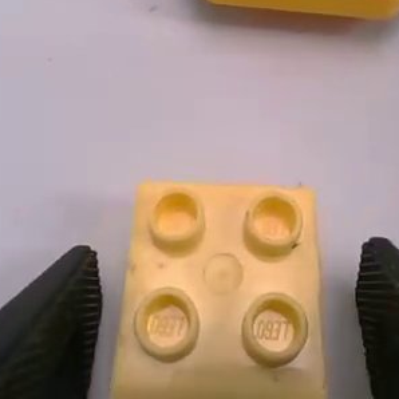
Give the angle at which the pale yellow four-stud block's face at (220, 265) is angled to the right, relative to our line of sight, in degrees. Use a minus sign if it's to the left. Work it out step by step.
Normal (right, down, forward): [-0.04, -0.28, -0.96]
Result: -1
